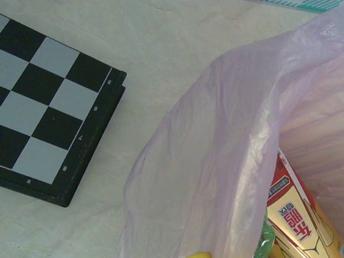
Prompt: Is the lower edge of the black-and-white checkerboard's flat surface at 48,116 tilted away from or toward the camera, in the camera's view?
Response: Toward.

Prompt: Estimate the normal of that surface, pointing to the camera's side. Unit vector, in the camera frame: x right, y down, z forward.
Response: (0.20, -0.32, -0.93)

